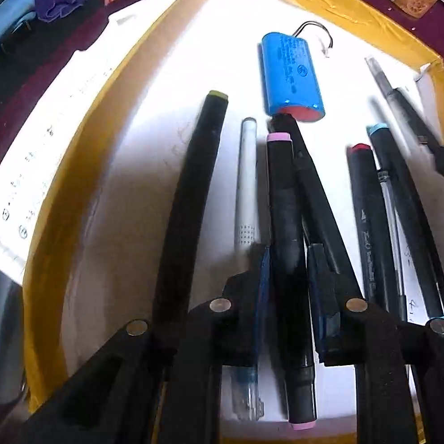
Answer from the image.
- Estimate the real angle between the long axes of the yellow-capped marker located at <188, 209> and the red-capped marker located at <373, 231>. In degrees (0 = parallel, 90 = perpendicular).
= 9 deg.
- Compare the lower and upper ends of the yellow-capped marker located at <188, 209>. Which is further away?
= The upper end.
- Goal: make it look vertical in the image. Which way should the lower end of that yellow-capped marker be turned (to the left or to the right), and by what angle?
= Turn it 13 deg to the right.
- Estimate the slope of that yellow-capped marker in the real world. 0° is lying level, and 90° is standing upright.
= 2 deg.
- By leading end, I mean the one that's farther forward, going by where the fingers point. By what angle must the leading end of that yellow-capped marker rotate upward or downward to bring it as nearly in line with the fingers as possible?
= Turn it 47 deg downward.
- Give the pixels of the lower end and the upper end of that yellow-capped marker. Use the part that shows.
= <167, 327> and <220, 92>
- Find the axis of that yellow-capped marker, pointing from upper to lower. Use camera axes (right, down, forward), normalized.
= x=-0.17, y=0.94, z=-0.30
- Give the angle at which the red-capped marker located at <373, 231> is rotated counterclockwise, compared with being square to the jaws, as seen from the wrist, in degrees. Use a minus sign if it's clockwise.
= 6
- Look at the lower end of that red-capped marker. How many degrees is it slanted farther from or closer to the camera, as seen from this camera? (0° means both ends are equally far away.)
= 14 deg closer to the camera.
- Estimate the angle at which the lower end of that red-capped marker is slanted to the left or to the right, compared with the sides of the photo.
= 10 deg to the right.
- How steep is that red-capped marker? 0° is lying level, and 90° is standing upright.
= 4 deg.
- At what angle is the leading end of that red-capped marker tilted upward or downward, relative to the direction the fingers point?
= 49 deg upward.
